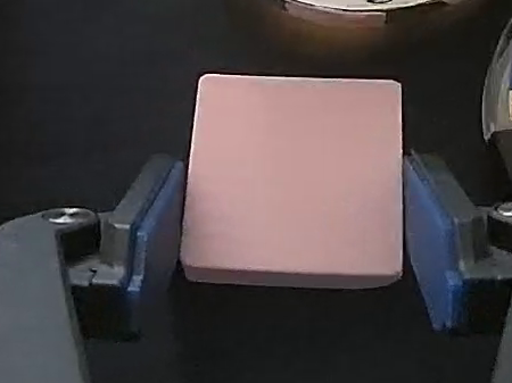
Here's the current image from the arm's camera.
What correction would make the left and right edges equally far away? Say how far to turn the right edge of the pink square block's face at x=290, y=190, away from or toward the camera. Turn it away from the camera by 3°
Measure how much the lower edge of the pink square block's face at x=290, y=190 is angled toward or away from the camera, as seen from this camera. Toward by 15°
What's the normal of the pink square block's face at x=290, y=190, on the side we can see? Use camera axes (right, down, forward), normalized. (-0.09, -0.25, -0.96)
